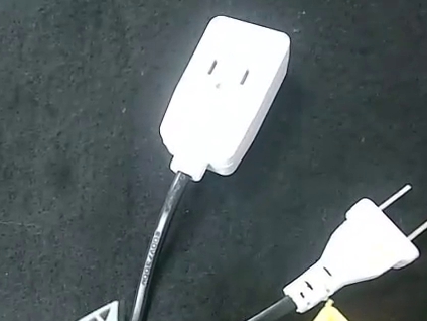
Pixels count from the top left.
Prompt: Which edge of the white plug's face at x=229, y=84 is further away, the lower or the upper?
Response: The upper edge

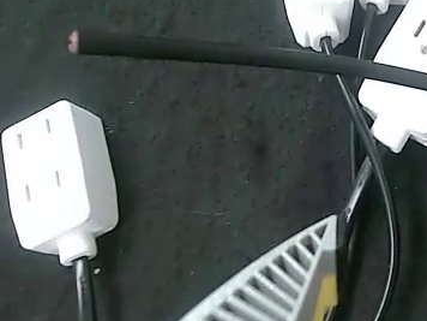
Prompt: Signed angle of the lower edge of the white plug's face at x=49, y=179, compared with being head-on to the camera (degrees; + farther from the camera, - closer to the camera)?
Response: -15

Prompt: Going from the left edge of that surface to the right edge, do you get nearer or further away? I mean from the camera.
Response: Nearer

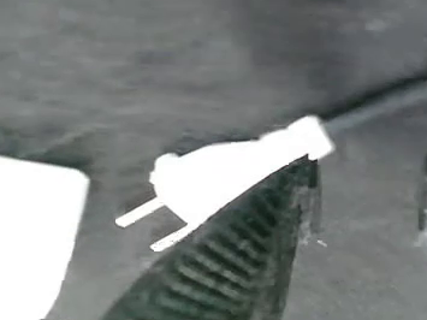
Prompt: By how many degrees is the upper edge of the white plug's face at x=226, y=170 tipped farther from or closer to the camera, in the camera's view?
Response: 50 degrees closer to the camera

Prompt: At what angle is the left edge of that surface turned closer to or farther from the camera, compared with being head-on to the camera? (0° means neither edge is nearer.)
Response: 1 degree farther from the camera

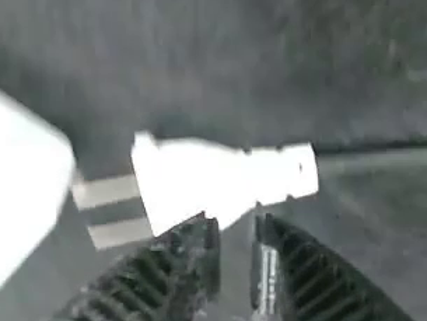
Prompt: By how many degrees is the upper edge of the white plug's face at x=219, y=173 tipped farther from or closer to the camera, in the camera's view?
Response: 35 degrees closer to the camera

